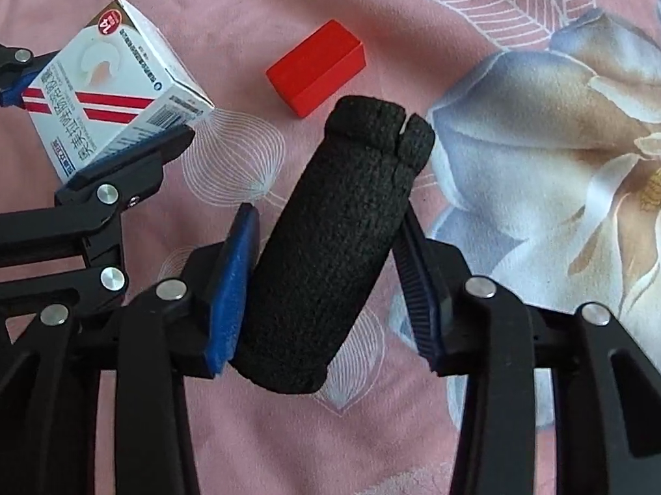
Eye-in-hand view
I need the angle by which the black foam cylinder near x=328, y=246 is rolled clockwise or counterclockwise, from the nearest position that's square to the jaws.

clockwise by 29°

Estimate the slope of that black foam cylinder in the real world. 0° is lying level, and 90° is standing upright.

3°

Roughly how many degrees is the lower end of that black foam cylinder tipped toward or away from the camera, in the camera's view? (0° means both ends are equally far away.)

0°

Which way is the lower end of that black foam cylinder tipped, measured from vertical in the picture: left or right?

left

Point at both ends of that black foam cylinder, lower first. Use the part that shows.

x=258, y=385 and x=392, y=102

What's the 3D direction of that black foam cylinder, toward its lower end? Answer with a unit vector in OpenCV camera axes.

[-0.42, 0.91, 0.00]

